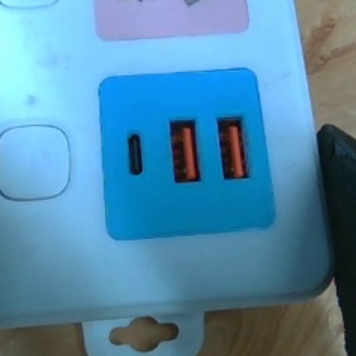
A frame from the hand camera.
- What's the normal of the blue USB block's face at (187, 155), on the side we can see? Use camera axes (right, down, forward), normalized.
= [0.08, -0.15, -0.99]
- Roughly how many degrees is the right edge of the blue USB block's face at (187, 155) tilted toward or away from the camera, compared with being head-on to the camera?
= 5° away from the camera
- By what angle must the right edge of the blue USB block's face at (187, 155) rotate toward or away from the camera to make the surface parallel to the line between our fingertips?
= Turn it 2° toward the camera
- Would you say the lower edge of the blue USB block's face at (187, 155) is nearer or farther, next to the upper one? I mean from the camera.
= Nearer
